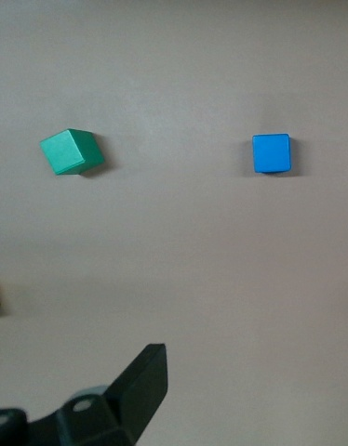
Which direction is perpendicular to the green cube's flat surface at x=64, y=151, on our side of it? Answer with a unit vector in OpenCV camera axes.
[-0.38, 0.16, -0.91]
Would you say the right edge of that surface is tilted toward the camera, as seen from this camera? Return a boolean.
true
